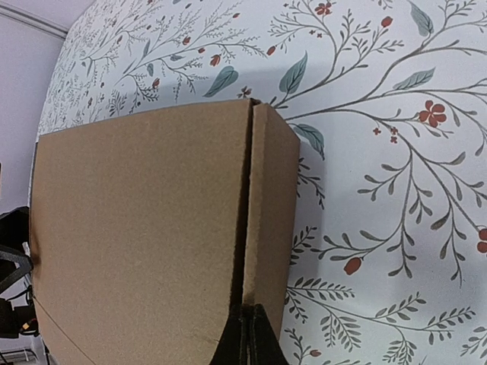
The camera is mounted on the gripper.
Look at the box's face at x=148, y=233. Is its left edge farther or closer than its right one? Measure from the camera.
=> farther
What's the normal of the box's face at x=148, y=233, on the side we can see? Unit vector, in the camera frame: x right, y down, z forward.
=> (-0.46, -0.10, -0.88)
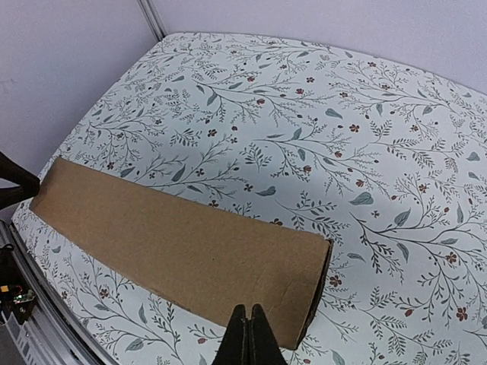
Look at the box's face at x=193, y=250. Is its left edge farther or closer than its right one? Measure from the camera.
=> farther
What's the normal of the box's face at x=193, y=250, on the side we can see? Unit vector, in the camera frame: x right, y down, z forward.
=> (-0.19, -0.53, -0.83)
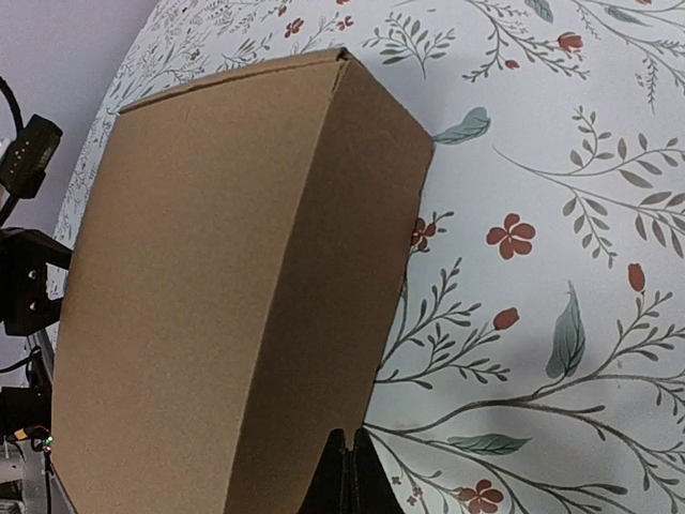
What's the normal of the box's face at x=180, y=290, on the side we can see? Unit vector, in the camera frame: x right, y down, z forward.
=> (-0.52, -0.19, -0.84)
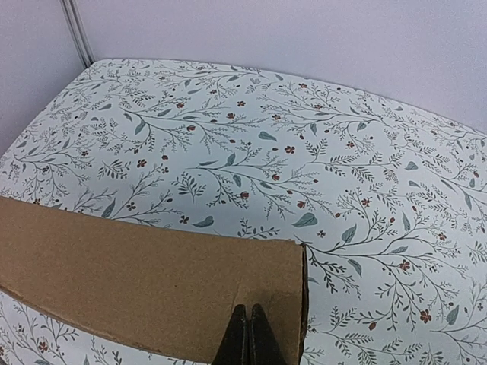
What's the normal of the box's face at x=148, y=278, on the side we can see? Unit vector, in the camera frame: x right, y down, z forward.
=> (0.04, -0.72, -0.69)
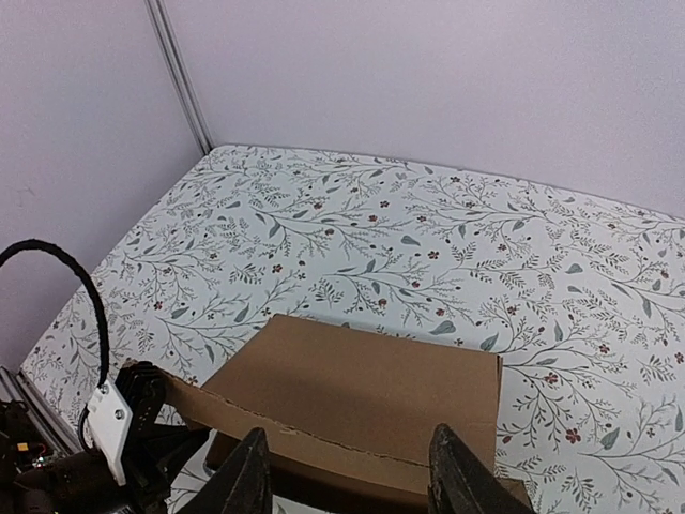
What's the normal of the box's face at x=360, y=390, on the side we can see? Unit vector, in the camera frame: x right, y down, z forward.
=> (0.05, -0.96, -0.28)
